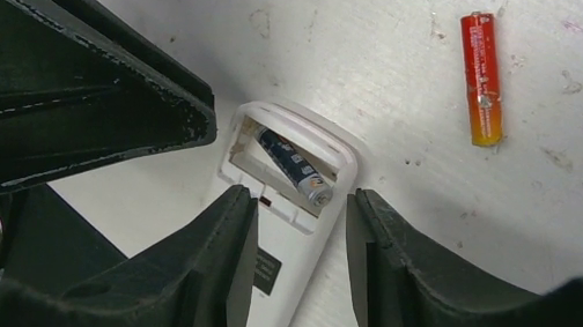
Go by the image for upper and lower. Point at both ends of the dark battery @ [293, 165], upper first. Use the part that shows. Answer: [260, 128] and [326, 203]
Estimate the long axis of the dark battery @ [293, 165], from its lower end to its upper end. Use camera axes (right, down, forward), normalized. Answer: [-0.58, -0.65, 0.49]
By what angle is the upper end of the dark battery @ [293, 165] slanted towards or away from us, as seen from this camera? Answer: Away by 30°
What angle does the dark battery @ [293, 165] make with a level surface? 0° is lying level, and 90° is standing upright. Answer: 15°
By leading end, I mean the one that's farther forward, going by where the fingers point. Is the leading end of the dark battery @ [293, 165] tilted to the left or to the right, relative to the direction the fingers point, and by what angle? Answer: Left by 37°
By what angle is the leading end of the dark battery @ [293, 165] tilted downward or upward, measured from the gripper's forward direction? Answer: 0°
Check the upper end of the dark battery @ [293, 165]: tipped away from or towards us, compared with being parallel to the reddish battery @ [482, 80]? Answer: Away
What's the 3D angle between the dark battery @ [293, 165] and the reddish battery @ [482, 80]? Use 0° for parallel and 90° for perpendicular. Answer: 49°
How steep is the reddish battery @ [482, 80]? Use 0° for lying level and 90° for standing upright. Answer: 1°
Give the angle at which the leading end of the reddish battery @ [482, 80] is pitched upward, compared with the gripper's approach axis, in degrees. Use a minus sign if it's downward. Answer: 44
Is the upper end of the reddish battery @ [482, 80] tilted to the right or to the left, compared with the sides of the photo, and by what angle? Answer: Left by 6°
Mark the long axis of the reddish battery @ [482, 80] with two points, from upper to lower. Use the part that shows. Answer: [475, 12] and [488, 146]
